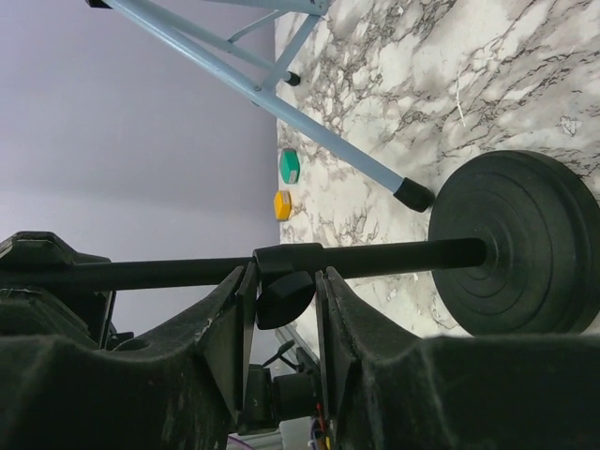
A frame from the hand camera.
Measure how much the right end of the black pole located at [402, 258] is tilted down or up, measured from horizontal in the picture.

5 deg up

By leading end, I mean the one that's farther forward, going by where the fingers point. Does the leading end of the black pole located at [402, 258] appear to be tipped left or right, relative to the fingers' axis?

right

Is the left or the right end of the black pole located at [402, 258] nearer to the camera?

the left end

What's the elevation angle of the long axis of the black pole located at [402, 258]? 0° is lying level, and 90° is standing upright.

86 deg

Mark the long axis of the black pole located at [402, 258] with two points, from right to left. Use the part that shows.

[486, 251] and [325, 265]

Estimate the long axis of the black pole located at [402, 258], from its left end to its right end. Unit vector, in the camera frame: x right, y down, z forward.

x=0.94, y=-0.04, z=0.34

